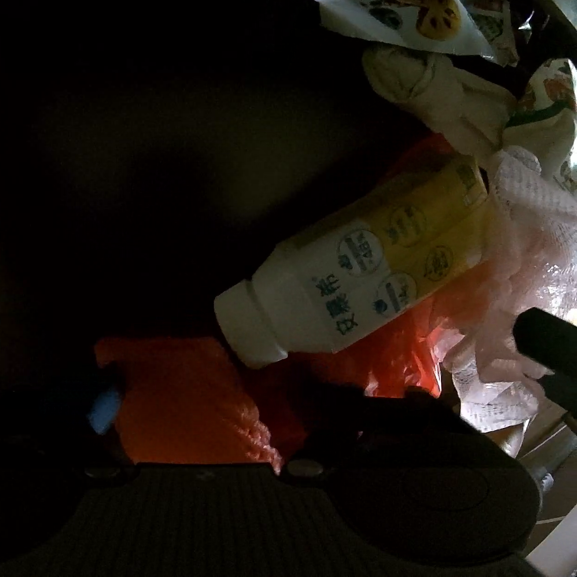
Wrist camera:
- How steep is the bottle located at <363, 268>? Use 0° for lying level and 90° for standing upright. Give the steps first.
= Ends: left <227, 344>; right <490, 185>
Axis, right to left (right, down, forward): (-0.87, 0.49, 0.09)
Up: (0.32, 0.39, -0.86)
Result: 9 deg
